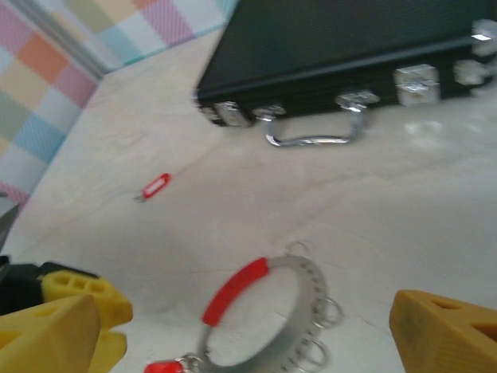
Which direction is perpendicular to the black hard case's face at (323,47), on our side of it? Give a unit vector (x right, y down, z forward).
(-0.50, -0.47, -0.73)
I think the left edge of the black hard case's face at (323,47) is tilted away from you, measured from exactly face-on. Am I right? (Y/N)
Y
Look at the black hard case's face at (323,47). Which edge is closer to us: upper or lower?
Lower.
